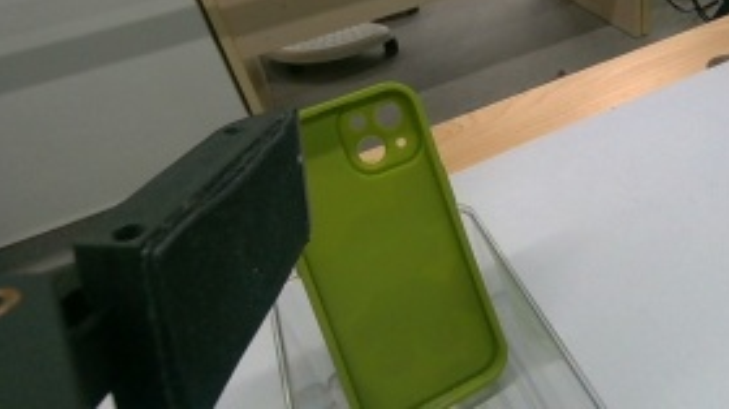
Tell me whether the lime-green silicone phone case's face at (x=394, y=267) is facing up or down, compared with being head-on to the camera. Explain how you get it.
Normal (right, down, forward): (0.05, 0.12, -0.99)
Result: Down.
